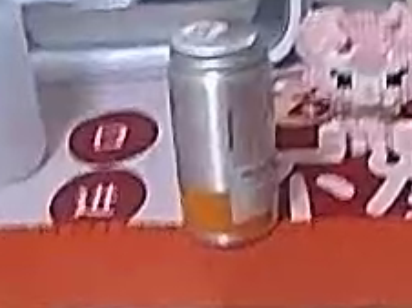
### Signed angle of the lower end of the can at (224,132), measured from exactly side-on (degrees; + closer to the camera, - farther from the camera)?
-24

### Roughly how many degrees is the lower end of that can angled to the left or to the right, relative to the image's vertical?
6° right

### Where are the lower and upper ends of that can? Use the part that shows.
(236,246) and (212,18)

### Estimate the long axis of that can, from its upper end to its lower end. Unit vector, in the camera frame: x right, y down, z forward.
[0.11, 0.90, 0.42]

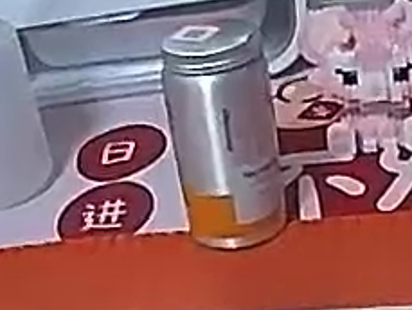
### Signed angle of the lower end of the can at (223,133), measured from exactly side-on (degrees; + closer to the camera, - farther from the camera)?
-23

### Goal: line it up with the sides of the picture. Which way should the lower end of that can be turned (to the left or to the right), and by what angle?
turn it 9° left

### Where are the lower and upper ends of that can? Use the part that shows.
(241,247) and (206,20)

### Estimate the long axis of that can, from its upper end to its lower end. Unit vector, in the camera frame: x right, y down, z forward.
[0.16, 0.90, 0.41]

